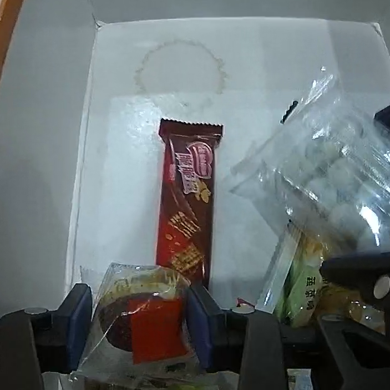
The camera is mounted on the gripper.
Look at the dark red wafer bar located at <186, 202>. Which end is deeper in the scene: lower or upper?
Upper

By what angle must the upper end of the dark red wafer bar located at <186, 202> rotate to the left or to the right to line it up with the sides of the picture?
Turn it left by 6°

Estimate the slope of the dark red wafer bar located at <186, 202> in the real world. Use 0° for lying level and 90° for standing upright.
2°

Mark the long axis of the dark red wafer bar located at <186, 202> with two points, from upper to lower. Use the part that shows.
<194, 120> and <176, 284>

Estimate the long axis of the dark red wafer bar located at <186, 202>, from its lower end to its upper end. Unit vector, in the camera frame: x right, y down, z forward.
[0.09, -0.92, 0.38]

